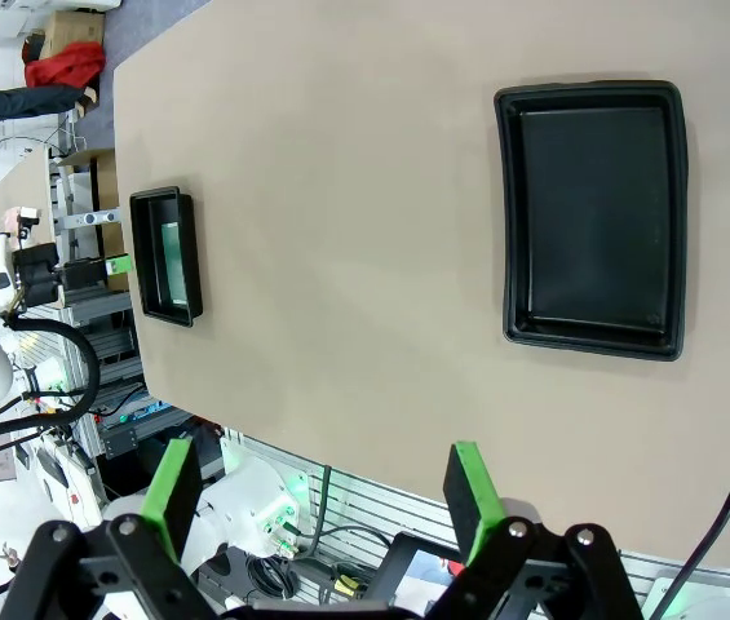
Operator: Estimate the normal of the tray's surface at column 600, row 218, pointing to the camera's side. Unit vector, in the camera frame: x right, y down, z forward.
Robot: [-0.55, 0.20, -0.81]
